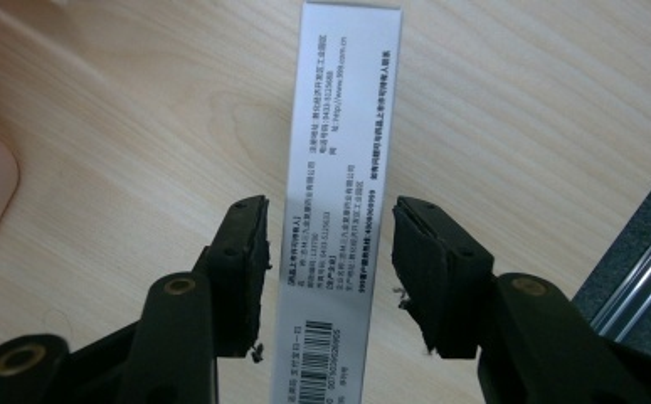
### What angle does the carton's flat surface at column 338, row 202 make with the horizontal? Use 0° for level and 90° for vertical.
1 degree

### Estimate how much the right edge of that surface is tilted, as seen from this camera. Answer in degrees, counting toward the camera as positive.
-6

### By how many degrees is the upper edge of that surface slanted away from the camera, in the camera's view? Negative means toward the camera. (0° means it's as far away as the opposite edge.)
-5

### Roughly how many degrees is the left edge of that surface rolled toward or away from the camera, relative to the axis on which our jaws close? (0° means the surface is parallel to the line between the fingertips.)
Away from the camera by 1 degree

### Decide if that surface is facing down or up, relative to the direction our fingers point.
Up

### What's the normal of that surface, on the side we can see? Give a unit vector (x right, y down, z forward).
x=0.07, y=0.09, z=-0.99

